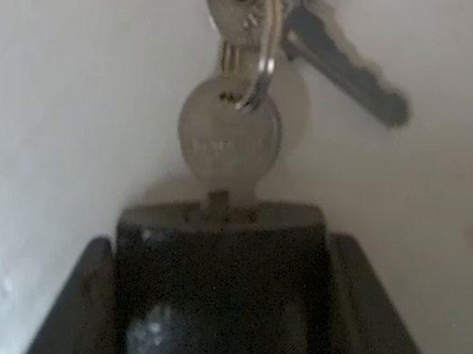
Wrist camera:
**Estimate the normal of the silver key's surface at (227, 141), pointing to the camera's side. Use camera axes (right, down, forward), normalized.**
x=0.04, y=0.22, z=-0.97

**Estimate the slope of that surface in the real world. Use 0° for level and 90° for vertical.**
1°

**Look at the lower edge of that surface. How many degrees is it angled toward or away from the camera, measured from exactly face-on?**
away by 10°

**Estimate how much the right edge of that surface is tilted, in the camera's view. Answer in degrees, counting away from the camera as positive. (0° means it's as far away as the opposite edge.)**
1

